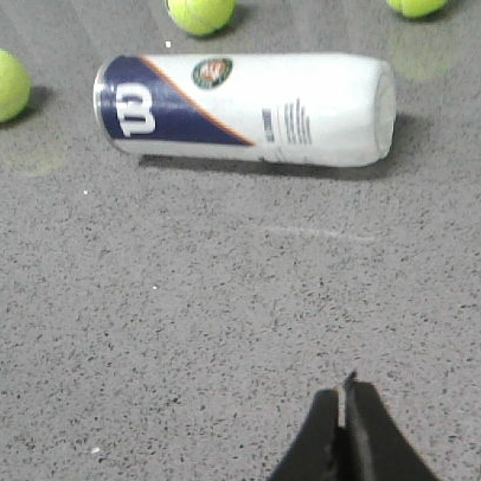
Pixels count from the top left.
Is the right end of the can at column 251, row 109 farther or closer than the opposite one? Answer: Closer
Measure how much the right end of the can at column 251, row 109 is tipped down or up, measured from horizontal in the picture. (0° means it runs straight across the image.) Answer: 3° down
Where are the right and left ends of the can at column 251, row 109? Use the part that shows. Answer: column 395, row 117 and column 93, row 100
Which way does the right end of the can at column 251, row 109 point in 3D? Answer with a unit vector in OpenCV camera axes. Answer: (0.88, 0.11, -0.46)
